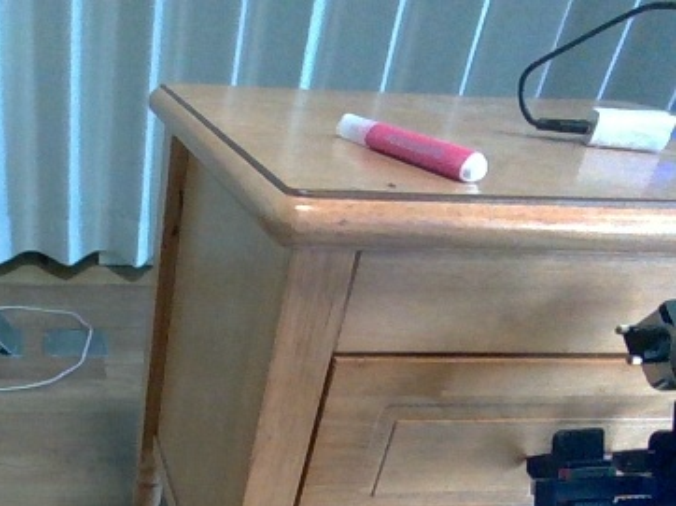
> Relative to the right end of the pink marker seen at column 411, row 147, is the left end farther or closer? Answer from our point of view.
Farther
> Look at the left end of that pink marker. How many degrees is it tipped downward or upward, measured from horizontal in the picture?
Upward by 19 degrees
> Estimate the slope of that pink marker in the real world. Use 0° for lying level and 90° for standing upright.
1 degree
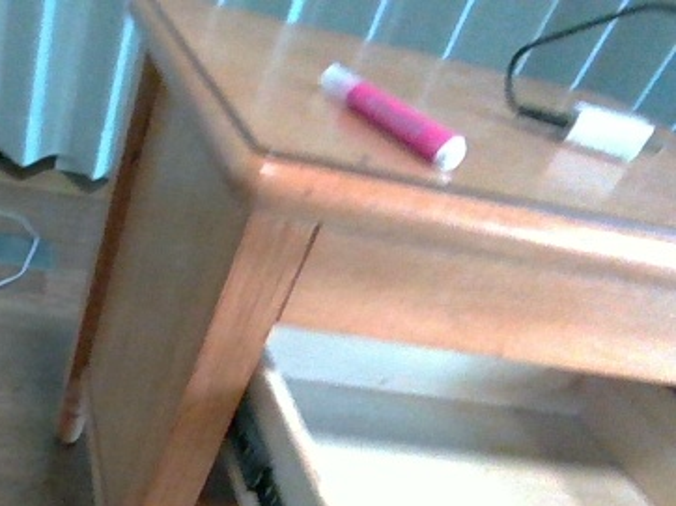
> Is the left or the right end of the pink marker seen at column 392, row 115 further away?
The left end
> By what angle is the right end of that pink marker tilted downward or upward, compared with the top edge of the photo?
Downward by 33 degrees
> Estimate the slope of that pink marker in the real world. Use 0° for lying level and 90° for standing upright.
0 degrees
